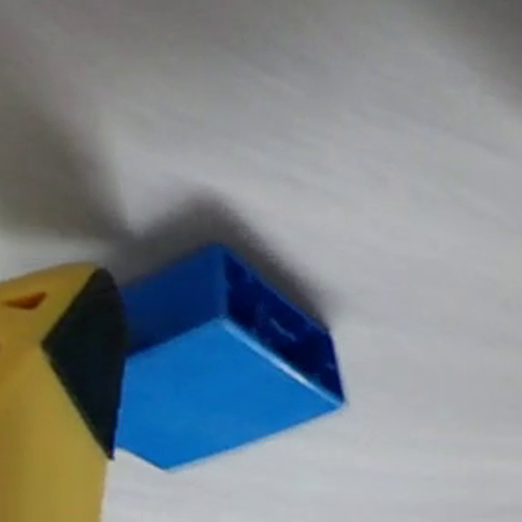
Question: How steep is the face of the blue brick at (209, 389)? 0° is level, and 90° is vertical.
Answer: 2°

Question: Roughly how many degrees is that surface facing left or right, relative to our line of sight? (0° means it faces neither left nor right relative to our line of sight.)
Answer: 0°

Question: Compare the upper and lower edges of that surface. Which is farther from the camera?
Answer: The lower edge

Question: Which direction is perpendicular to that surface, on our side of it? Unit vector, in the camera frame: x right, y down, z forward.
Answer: x=0.05, y=0.71, z=-0.70

